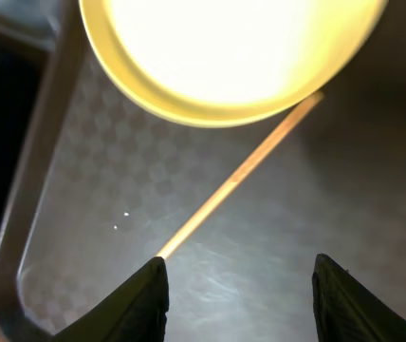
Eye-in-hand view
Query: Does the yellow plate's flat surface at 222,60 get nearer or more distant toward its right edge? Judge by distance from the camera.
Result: nearer
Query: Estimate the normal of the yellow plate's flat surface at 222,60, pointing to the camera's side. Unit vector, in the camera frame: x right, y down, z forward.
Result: [-0.31, 0.01, -0.95]
